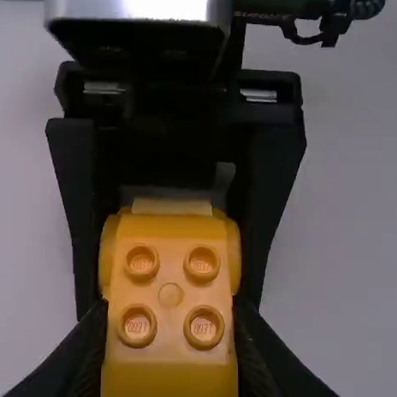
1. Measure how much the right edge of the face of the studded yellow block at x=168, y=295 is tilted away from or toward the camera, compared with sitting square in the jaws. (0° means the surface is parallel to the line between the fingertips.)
0 deg
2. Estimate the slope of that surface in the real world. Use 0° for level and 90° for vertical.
7 deg
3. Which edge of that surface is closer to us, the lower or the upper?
Lower
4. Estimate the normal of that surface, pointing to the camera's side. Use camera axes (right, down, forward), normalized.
[0.07, -0.52, -0.85]
